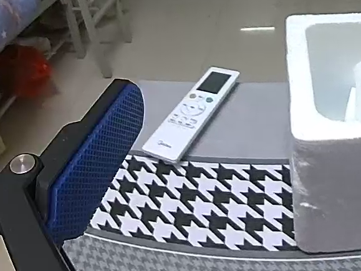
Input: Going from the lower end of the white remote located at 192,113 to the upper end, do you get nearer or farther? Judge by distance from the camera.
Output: farther
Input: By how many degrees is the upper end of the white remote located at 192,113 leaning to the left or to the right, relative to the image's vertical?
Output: right by 38 deg
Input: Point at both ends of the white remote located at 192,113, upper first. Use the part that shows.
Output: 230,65 and 154,160
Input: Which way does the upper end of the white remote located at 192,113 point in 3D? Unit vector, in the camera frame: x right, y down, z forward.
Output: x=0.50, y=-0.65, z=0.57
